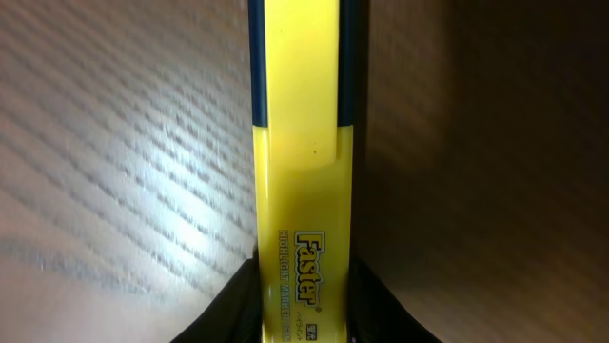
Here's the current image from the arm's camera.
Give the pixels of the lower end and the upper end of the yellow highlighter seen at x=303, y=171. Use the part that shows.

x=299, y=342 and x=306, y=0

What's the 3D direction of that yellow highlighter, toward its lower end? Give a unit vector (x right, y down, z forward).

[-0.02, 0.98, 0.22]

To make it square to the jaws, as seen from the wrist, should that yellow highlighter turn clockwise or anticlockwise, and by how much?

Turn it anticlockwise by 1 degree.

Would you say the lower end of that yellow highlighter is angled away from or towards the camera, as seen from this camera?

Away.

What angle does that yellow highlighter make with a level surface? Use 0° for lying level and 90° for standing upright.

4 degrees.

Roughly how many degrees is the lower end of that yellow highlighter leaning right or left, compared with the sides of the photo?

Left by 1 degree.

